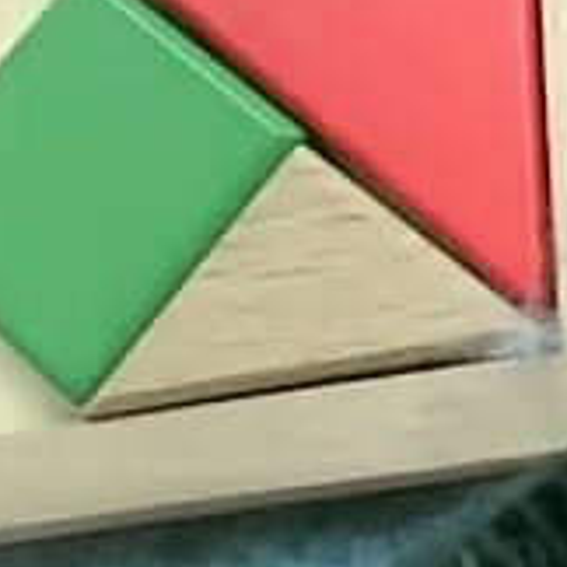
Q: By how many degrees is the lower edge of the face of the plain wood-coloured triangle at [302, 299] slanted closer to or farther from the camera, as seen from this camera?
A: 12° closer.
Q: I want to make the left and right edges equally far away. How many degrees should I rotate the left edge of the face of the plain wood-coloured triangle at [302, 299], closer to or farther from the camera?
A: Turn it 28° closer to the camera.
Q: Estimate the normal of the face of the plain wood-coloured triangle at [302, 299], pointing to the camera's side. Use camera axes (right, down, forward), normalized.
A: (-0.46, -0.20, -0.86)
